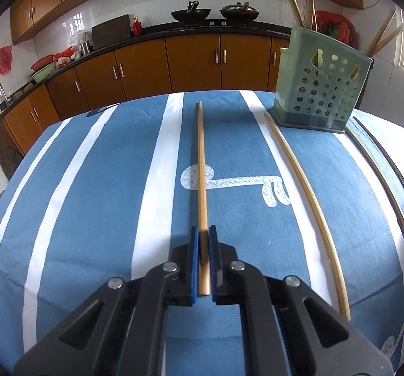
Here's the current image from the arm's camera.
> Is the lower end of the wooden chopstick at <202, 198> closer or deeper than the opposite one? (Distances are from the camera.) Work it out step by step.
Ends: lower <205, 295>; upper <200, 101>
Axis, upper to lower (right, down, forward): (0.02, 0.77, -0.64)
Result: closer
